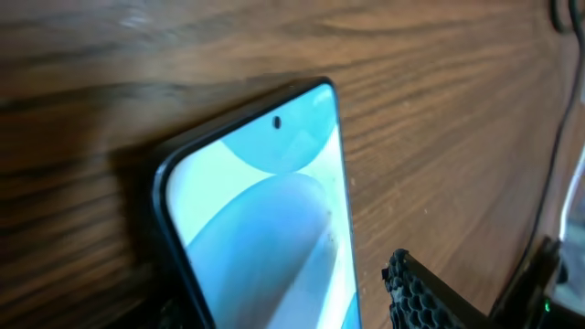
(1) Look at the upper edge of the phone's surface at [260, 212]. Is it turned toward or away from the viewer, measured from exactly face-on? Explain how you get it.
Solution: Normal (right, down, forward): (0.68, 0.13, -0.72)
Result: Toward the viewer.
